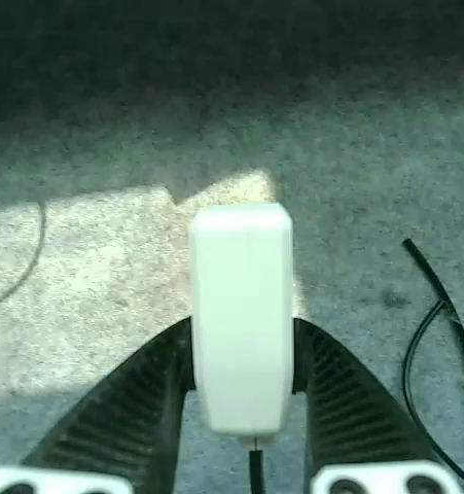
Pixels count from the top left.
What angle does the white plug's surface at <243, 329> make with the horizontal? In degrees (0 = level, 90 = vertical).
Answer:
16°
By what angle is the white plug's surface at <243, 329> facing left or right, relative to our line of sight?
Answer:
3° left
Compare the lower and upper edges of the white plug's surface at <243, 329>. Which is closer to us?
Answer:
Upper
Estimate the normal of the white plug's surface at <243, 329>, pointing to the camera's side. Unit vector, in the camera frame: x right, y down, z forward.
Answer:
x=-0.08, y=0.09, z=-0.99
